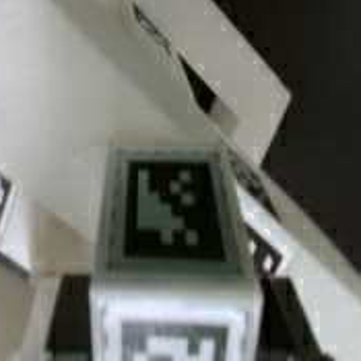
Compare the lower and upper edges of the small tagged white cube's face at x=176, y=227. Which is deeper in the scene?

The upper edge

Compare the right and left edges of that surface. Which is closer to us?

The left edge

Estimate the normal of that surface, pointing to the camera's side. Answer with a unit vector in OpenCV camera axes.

[0.09, -0.84, -0.54]

